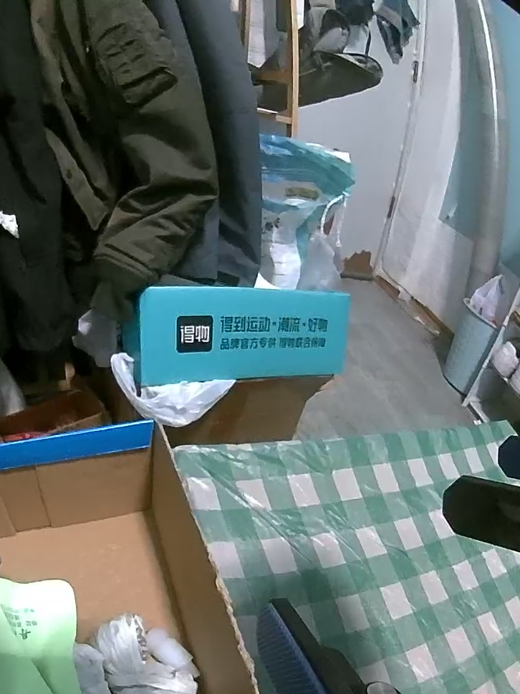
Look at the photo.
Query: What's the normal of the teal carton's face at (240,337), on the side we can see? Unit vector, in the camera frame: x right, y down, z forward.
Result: (0.48, 0.26, -0.84)
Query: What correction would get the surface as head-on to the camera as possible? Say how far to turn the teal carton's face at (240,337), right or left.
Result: Turn it left by 28°
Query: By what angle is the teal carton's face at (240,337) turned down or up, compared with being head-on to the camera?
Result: Down by 15°
